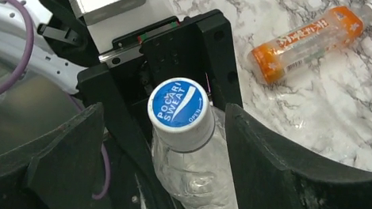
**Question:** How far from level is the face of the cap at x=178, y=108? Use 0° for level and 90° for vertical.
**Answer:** 13°

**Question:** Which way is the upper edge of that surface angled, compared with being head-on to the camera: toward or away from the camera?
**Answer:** away from the camera

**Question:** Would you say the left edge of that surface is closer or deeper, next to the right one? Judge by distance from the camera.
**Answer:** deeper

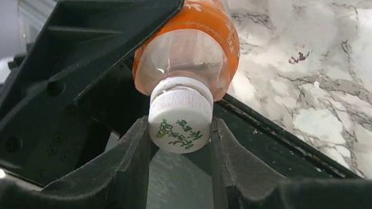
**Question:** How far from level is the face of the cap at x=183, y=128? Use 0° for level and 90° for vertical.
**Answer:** 41°

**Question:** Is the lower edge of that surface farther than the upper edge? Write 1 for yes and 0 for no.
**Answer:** 1

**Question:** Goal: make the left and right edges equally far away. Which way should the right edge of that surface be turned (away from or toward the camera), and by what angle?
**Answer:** turn it 2° toward the camera

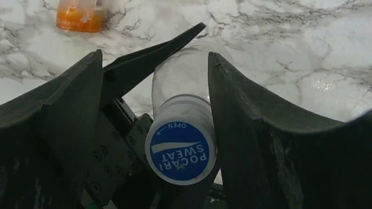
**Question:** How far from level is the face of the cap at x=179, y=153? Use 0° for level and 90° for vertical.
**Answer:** 4°

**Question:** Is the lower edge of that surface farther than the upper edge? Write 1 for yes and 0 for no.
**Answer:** 1

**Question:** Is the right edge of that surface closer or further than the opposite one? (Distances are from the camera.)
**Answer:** closer

